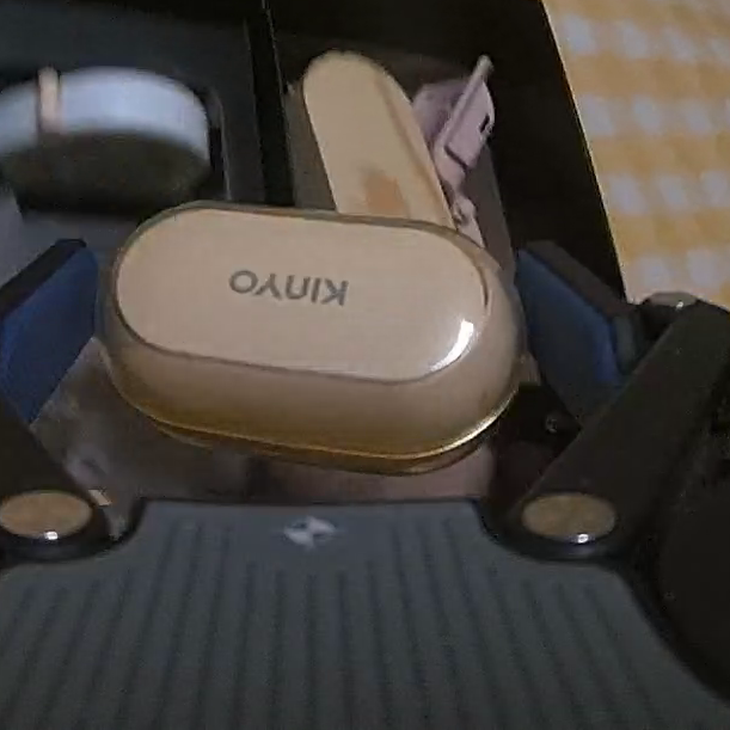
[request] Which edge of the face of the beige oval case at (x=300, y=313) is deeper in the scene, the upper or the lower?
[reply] upper
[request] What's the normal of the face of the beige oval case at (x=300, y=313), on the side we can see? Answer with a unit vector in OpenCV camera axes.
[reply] x=-0.04, y=-0.39, z=-0.92
